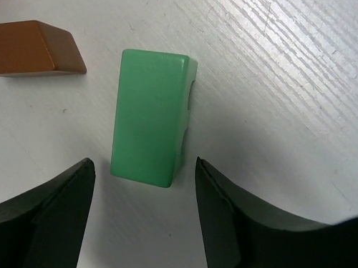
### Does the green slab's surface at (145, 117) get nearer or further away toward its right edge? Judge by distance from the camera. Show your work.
Normal (right, down, forward): [-0.17, 0.13, -0.98]
Result: Nearer

